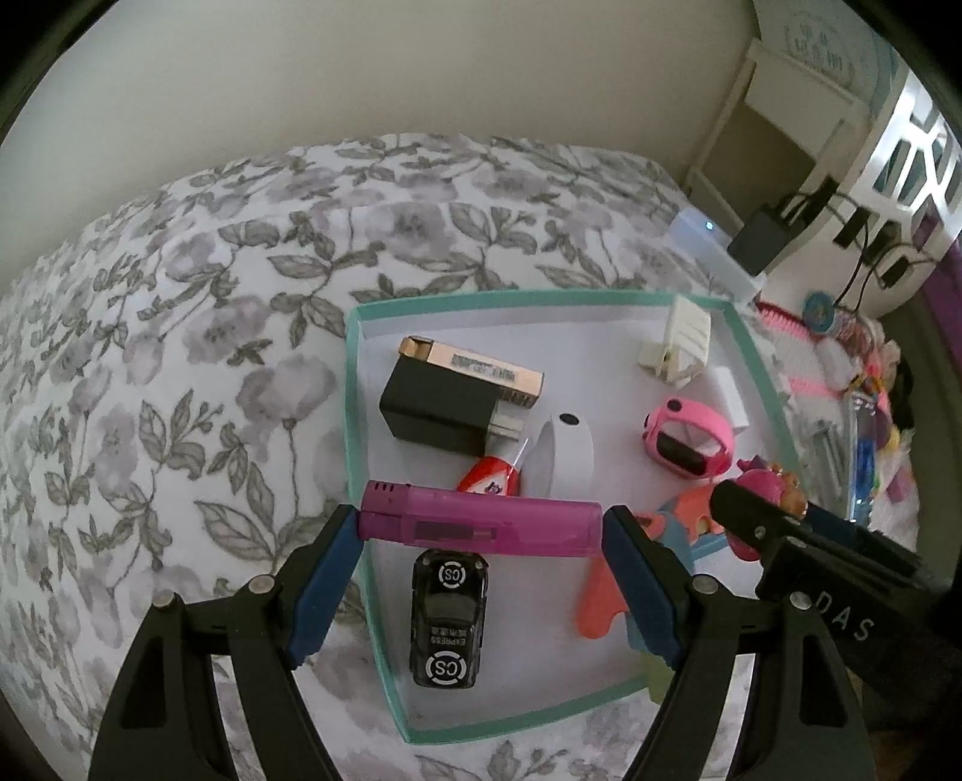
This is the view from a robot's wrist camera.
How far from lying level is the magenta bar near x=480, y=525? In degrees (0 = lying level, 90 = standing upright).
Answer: 4°
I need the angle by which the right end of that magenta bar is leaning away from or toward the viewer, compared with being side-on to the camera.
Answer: 2° away from the viewer
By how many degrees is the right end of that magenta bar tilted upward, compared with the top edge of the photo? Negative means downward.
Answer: -6
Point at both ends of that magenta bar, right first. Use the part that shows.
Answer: x=602, y=532 and x=360, y=509
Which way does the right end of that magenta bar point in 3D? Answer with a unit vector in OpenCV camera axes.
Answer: (0.99, 0.11, 0.00)
